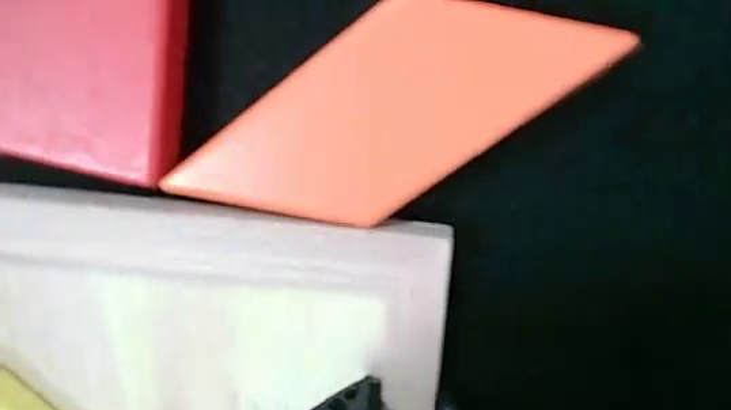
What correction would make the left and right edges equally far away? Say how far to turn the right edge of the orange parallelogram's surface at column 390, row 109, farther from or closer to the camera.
Turn it farther from the camera by 6 degrees.

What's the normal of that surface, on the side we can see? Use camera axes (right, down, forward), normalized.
[-0.15, 0.24, -0.96]

